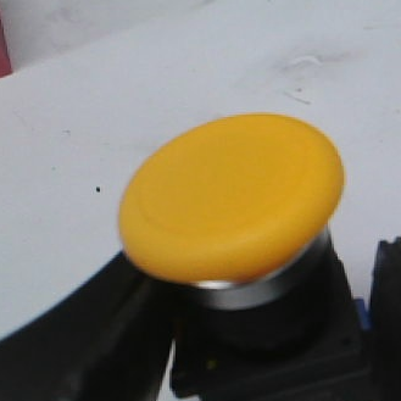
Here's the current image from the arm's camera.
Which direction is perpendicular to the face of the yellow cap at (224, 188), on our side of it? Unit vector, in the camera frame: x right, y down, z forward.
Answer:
x=-0.23, y=-0.66, z=-0.71
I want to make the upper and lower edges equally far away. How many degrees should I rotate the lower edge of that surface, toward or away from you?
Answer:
turn it away from me by 44°
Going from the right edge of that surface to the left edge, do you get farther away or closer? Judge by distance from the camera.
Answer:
farther away
